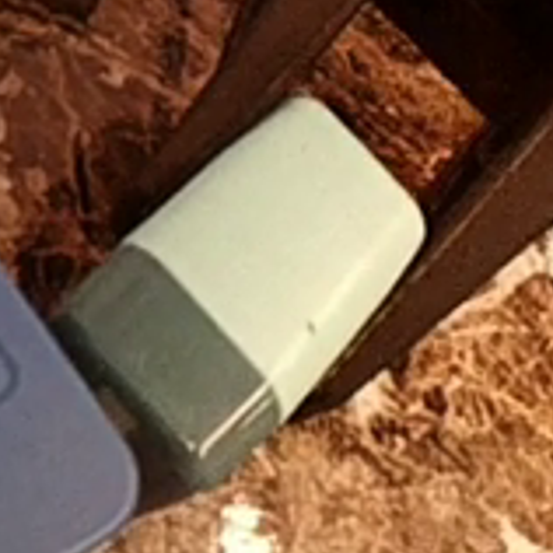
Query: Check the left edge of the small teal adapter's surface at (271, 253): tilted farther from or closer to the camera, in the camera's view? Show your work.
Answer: Normal (right, down, forward): (0.42, -0.35, -0.84)
Result: Closer
